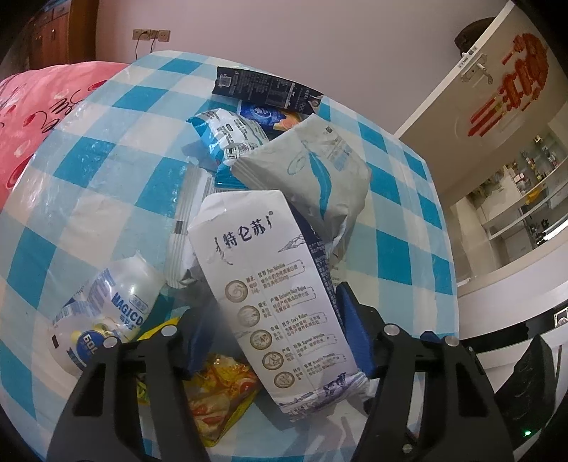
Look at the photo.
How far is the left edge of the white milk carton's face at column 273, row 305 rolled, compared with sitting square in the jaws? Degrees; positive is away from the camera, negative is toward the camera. -1
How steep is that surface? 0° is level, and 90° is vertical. 25°
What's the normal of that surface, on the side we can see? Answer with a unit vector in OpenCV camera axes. [0.04, -0.16, -0.99]
